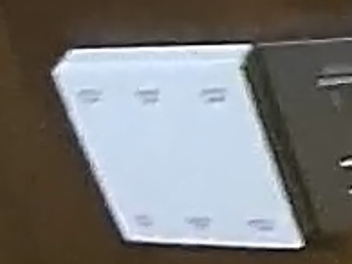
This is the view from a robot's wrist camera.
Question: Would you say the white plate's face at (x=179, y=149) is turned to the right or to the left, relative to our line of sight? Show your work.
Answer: Normal (right, down, forward): (-0.42, 0.59, -0.69)
Result: to the left

